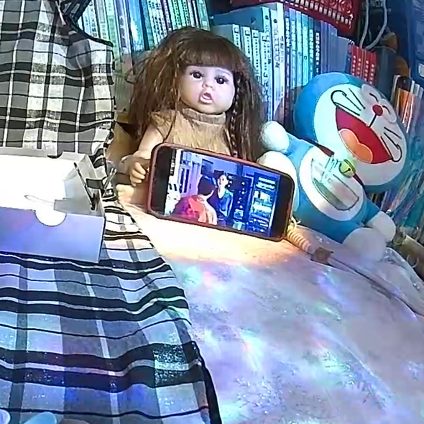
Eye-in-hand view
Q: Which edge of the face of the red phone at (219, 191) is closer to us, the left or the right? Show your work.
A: Normal (right, down, forward): (0.35, 0.12, -0.93)
Result: Left
